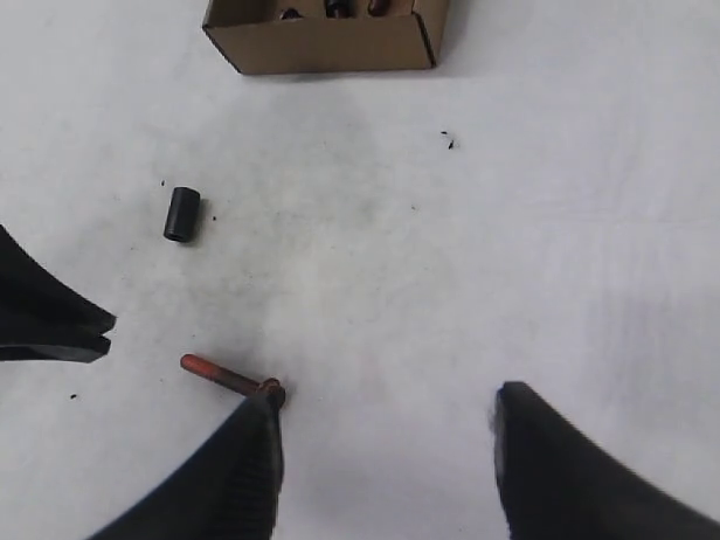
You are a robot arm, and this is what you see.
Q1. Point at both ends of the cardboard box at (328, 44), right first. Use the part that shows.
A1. (446, 43) and (205, 44)

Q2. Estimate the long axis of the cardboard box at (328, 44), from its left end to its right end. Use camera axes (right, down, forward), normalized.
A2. (0.93, 0.12, -0.35)

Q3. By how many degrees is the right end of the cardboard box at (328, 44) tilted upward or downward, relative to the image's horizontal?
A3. 0 degrees

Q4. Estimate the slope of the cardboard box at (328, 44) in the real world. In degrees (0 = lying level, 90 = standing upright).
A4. 1 degree

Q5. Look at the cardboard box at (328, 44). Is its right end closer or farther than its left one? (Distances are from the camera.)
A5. Closer

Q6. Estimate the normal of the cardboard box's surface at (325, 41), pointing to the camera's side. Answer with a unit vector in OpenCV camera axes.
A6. (-0.20, 0.94, -0.29)

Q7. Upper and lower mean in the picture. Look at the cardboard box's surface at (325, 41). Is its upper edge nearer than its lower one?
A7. Yes

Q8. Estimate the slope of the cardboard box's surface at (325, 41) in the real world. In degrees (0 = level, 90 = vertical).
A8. 88 degrees

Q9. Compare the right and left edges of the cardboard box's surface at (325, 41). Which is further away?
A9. Left

